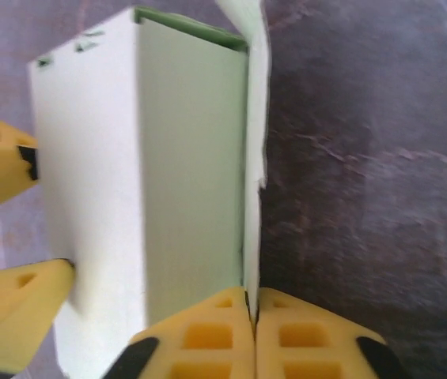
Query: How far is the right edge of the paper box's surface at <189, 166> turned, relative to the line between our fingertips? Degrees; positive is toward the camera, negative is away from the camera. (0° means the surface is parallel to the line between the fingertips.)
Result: -38
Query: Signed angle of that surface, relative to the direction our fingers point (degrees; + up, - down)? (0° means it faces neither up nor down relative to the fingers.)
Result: 14
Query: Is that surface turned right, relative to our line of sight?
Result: Yes
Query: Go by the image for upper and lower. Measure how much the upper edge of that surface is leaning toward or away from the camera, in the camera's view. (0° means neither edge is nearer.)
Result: 7 deg toward the camera
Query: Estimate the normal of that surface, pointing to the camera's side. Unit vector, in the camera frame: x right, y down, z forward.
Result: [0.53, 0.17, -0.83]
